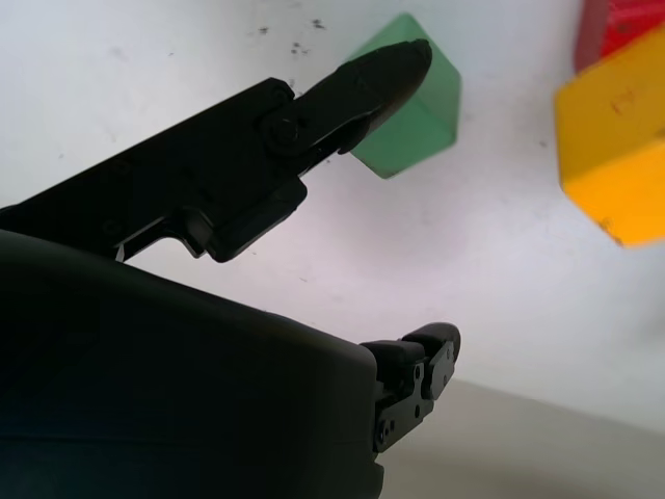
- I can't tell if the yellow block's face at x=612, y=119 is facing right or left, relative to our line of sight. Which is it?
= Left
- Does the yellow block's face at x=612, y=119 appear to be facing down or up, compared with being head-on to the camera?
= Up
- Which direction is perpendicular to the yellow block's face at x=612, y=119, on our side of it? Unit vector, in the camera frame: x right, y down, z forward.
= x=-0.81, y=-0.41, z=-0.42
